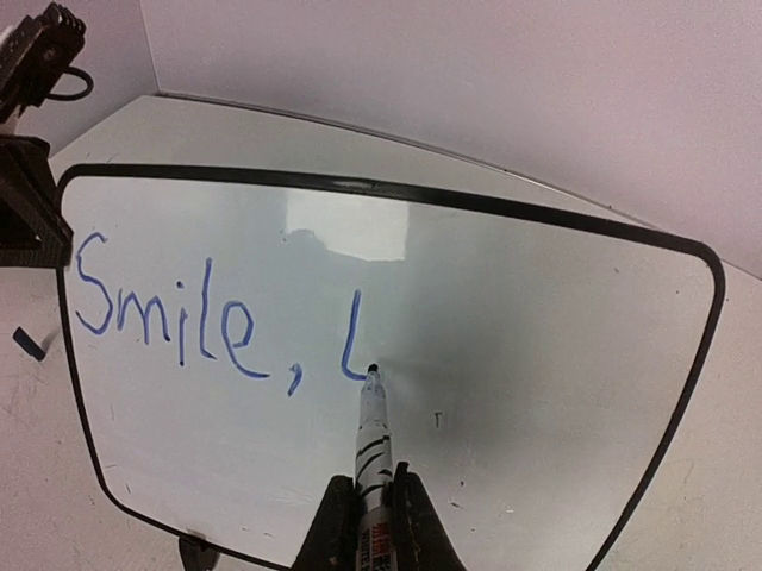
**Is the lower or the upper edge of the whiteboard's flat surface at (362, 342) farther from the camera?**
Lower

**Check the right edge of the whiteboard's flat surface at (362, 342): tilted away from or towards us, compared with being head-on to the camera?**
Towards

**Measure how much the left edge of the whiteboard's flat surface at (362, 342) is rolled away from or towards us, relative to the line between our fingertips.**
Away by 9 deg

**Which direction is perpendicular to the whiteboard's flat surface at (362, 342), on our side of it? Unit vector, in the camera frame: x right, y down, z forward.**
[-0.14, 0.24, -0.96]

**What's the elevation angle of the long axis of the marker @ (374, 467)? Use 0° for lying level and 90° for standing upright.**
38 deg

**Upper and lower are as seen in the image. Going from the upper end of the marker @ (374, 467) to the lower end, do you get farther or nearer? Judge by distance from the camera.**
Nearer

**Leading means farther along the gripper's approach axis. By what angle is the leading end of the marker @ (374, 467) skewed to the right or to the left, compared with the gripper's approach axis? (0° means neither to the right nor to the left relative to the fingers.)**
0 deg

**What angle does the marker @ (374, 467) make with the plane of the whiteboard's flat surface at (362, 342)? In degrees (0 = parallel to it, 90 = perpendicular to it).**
81 deg

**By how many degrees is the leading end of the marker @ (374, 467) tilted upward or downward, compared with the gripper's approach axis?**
Down by 15 deg

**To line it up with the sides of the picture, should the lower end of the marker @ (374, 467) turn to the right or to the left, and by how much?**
0 deg

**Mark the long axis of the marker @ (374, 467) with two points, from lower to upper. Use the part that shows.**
(373, 570) and (374, 364)

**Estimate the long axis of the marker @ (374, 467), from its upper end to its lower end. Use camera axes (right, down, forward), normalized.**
[0.01, 0.20, -0.98]

